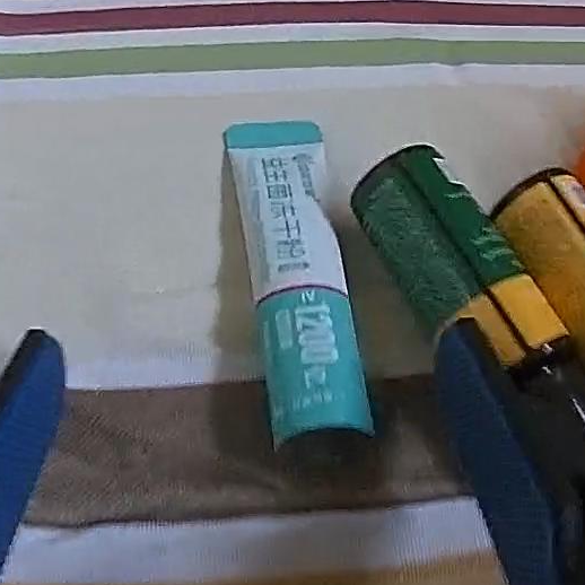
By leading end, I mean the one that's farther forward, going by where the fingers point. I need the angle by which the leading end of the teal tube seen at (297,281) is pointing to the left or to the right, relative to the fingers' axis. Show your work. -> Ends: upper (270,119); lower (323,442)
Axis, lower to upper (right, down, forward): [-0.12, -0.77, 0.63]
Fingers: [-0.07, -0.43, 0.90]
Result: to the left by 4 deg
